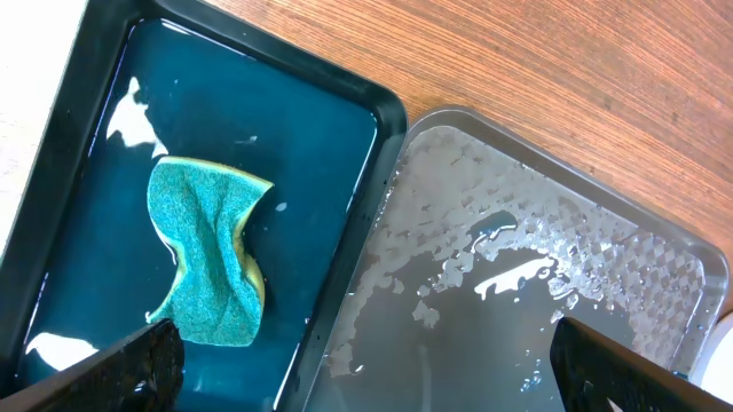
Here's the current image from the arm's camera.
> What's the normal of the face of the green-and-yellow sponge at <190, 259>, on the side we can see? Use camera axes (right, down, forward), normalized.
(0.27, 0.09, -0.96)
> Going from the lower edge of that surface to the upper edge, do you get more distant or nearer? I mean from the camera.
nearer
